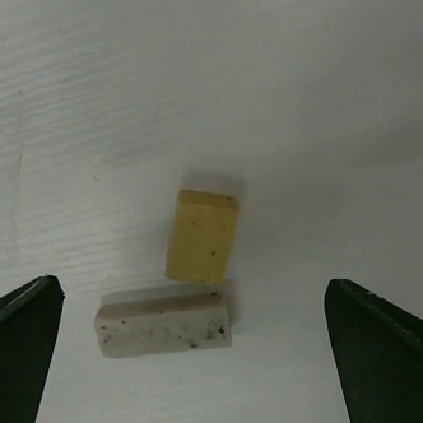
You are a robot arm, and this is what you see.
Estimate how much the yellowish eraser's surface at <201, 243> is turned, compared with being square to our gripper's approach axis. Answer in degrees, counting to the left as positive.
1

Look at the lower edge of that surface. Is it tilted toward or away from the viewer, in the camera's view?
Away from the viewer.

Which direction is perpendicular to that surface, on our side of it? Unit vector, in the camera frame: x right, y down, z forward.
(0.00, 0.39, -0.92)

